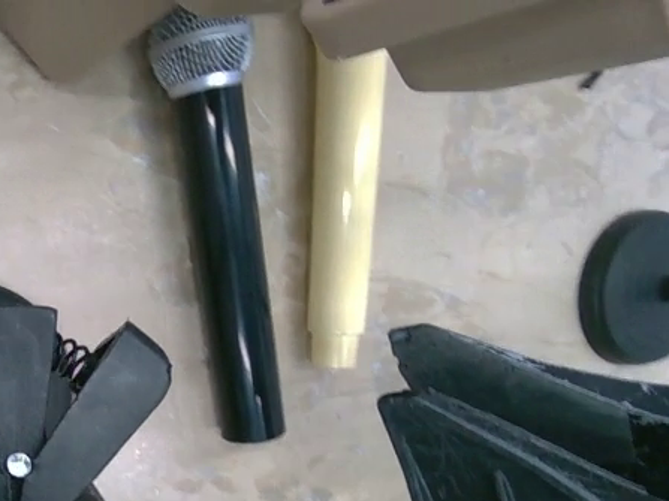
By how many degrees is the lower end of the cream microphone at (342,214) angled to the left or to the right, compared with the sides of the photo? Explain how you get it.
Ends: lower (335,367); upper (349,45)
Result: left by 3°
